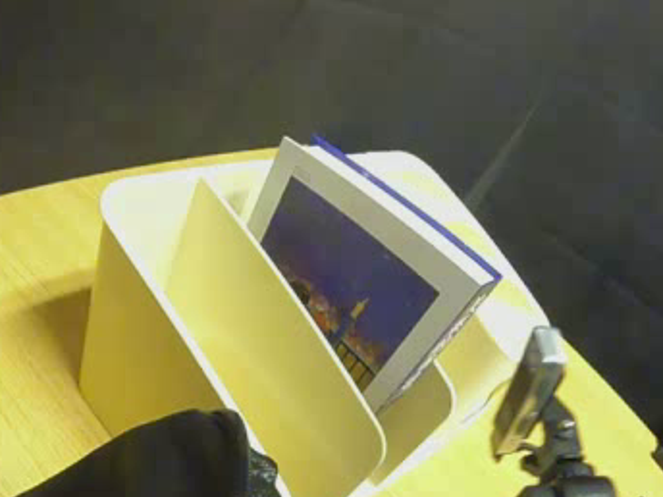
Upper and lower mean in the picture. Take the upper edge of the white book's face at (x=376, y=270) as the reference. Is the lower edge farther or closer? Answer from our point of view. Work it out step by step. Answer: Normal (right, down, forward): [-0.59, 0.14, -0.79]
Result: Farther
